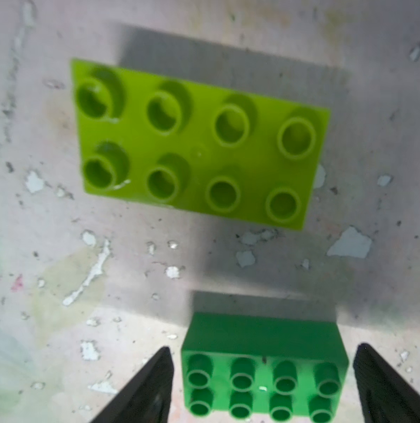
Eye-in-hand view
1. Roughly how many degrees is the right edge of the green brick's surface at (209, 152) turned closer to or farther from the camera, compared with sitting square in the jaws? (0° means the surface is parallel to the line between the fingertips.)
0°.
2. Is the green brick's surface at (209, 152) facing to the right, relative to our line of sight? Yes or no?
No.
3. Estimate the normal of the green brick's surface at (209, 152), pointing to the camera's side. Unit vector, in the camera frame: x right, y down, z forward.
x=-0.20, y=0.33, z=-0.92
